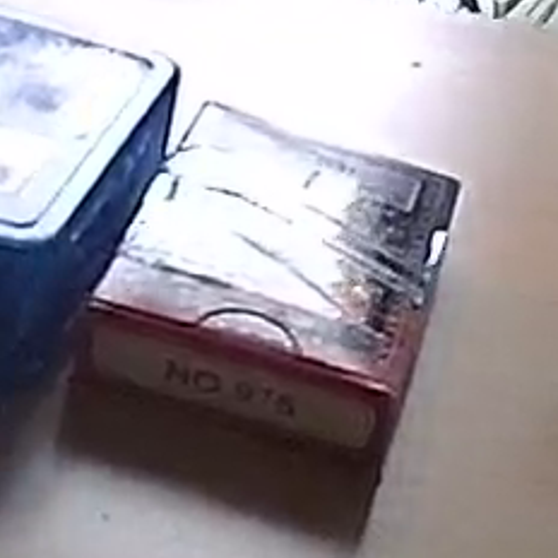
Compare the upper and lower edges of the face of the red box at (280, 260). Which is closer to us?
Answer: The lower edge.
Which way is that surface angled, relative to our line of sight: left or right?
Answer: Right.
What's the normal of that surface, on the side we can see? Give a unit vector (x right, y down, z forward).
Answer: (0.22, -0.83, -0.52)
